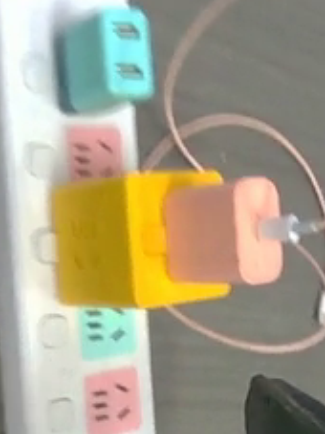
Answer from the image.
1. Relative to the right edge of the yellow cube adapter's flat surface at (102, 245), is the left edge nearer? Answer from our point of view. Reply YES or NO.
NO
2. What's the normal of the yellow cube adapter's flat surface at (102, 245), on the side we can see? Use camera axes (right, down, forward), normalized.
x=-0.74, y=0.05, z=-0.67
